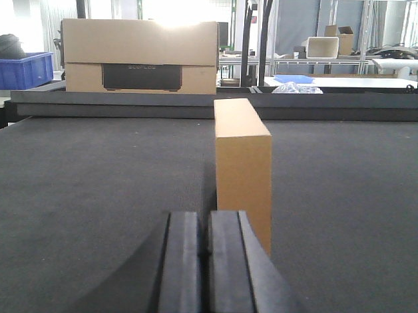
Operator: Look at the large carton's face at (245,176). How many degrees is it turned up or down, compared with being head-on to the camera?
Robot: 22° down
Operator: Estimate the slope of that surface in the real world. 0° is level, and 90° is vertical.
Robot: 89°
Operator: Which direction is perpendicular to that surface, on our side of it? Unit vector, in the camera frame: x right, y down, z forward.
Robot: [-0.01, 0.32, -0.95]
